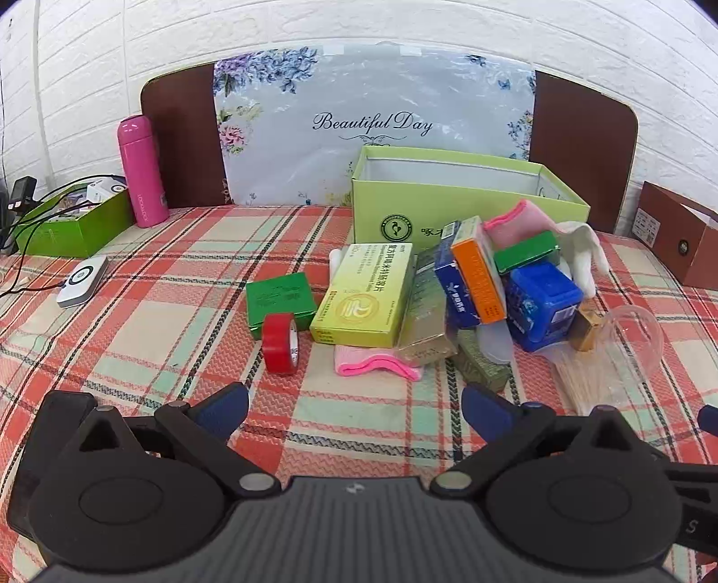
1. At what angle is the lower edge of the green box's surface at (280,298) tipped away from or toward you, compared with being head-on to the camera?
Toward me by 51 deg.
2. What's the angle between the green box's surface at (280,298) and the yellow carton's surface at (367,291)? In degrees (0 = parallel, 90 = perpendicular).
9 deg.
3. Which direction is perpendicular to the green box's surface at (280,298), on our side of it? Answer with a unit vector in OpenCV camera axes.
x=-0.03, y=-0.78, z=-0.62
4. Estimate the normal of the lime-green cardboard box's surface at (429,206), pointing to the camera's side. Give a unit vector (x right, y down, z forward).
x=-0.10, y=0.63, z=-0.77
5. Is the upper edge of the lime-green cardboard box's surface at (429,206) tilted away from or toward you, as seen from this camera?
Toward me.
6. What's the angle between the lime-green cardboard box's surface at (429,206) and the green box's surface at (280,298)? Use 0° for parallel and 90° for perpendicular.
89 deg.
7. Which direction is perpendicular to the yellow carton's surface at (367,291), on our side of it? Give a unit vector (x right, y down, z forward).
x=-0.18, y=-0.75, z=-0.64
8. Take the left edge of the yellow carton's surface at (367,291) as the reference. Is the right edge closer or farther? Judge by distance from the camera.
Closer.
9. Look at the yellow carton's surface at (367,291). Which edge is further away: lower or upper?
The upper edge.
